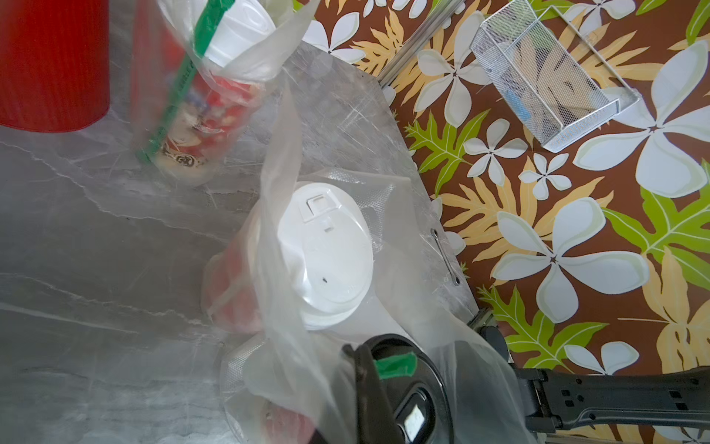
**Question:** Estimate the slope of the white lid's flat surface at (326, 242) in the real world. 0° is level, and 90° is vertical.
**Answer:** 5 degrees.

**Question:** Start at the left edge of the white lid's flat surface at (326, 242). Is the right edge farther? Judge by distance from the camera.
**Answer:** Yep.

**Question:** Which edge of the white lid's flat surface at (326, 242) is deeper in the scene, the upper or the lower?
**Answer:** The upper edge.

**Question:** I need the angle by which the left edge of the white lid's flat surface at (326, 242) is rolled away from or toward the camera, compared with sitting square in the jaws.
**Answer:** Toward the camera by 43 degrees.

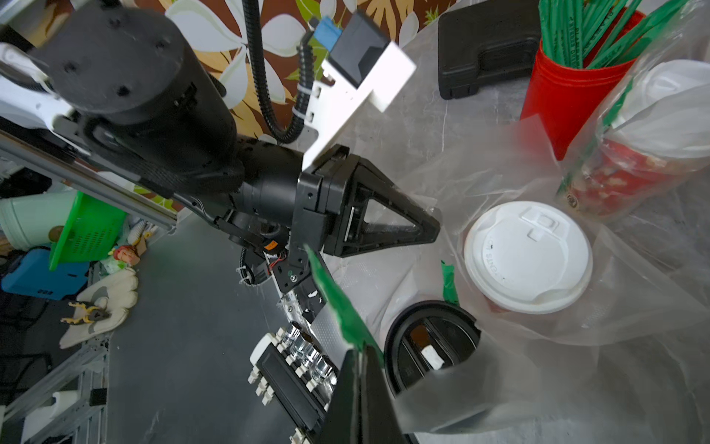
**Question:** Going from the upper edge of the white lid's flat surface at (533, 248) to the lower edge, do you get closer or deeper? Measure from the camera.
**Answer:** Closer.

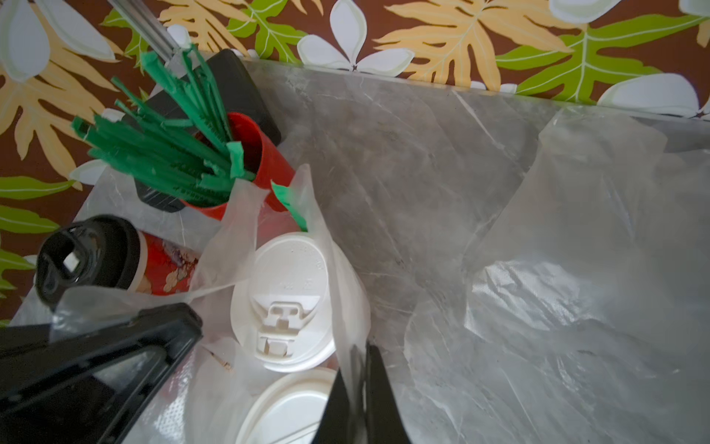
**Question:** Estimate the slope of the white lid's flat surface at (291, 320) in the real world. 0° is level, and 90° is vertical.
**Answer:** 1 degree.

